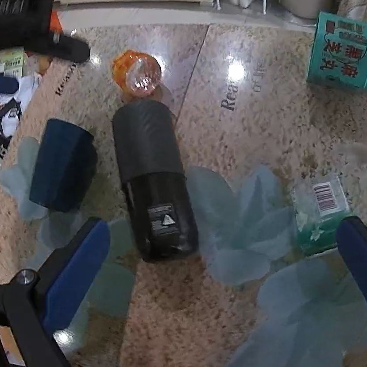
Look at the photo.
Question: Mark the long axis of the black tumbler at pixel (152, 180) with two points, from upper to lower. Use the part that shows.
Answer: (140, 99) and (169, 260)

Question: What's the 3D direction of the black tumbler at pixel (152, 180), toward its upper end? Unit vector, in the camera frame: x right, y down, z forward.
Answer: [-0.20, -0.94, 0.28]

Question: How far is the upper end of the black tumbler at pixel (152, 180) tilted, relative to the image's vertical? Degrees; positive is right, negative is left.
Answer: -10

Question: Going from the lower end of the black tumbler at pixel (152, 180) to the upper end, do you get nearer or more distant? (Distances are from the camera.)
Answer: More distant.

